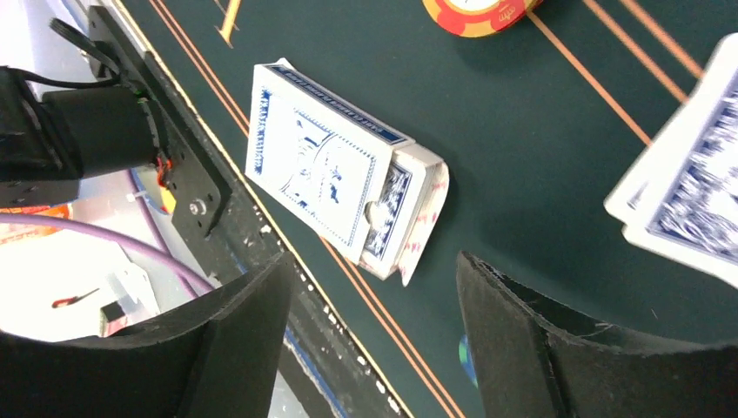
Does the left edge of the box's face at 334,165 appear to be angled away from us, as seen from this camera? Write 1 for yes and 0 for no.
1
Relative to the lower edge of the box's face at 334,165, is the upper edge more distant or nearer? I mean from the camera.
Nearer.
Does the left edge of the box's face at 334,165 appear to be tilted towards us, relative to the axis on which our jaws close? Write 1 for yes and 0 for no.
0
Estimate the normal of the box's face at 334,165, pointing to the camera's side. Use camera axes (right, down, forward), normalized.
(-0.60, 0.32, -0.73)
